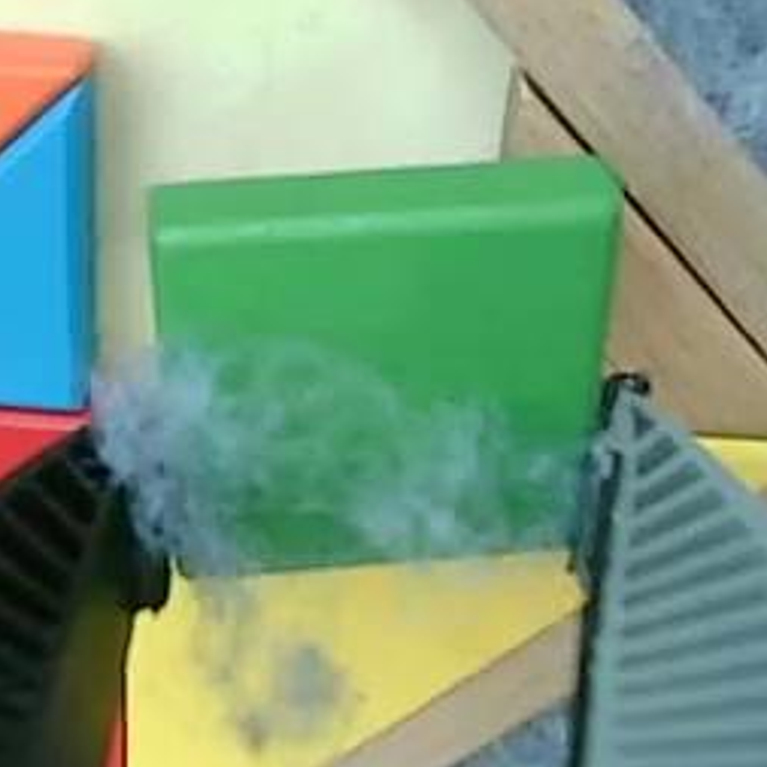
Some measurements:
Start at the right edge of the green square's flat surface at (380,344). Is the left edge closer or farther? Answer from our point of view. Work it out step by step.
Normal (right, down, forward): (0.14, 0.54, -0.83)
Result: closer
